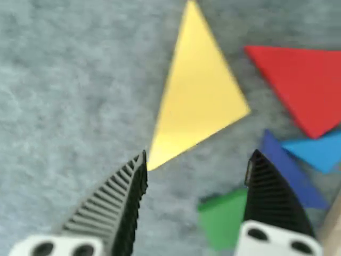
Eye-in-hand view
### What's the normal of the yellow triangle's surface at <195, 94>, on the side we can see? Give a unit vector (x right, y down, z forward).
(-0.02, 0.23, -0.97)

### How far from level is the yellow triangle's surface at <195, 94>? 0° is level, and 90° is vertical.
3°

